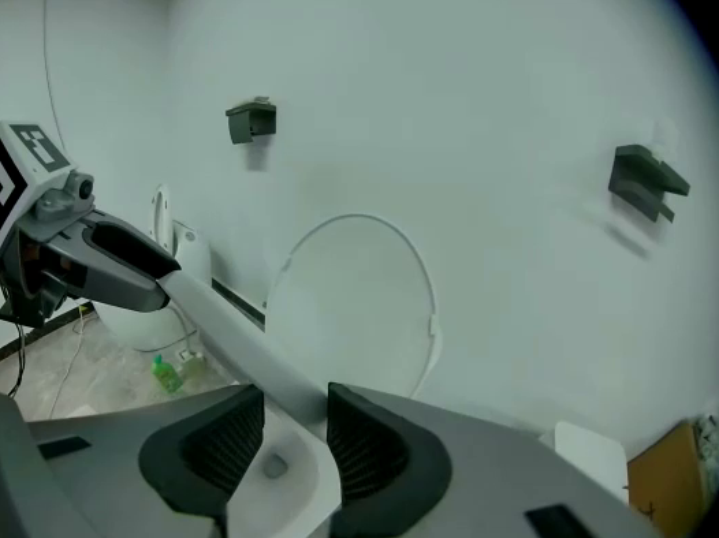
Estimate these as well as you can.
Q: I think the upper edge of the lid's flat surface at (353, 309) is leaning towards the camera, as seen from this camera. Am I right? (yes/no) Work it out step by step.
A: Normal (right, down, forward): x=-0.37, y=0.11, z=-0.92
Result: yes
